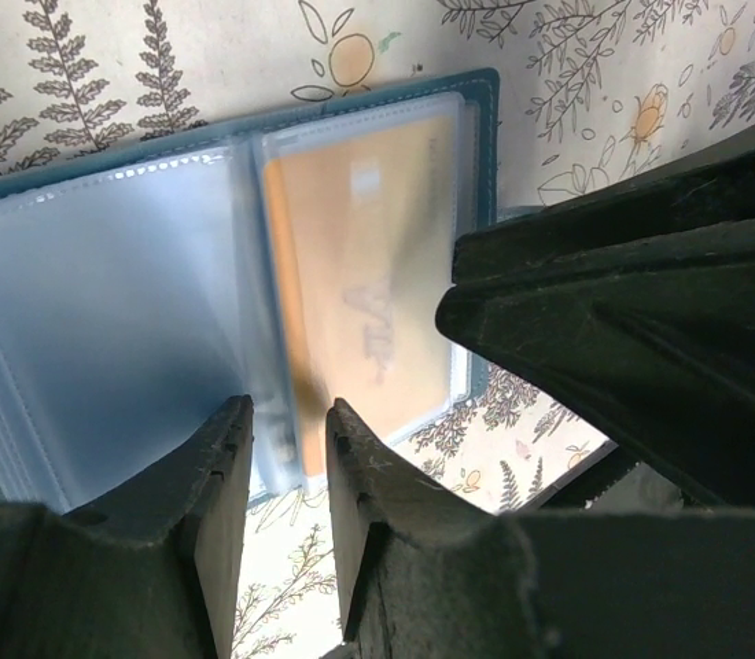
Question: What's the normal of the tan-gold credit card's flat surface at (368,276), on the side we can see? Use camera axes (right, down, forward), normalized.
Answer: [0.63, 0.33, -0.71]

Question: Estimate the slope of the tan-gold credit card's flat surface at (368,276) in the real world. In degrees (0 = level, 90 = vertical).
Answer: 1°

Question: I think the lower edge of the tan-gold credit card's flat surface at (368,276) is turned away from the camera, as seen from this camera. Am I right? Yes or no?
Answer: Yes

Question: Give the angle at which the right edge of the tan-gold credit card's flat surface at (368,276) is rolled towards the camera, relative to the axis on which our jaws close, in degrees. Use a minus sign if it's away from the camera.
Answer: -32

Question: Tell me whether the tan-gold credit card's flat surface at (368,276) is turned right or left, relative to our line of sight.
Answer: Right

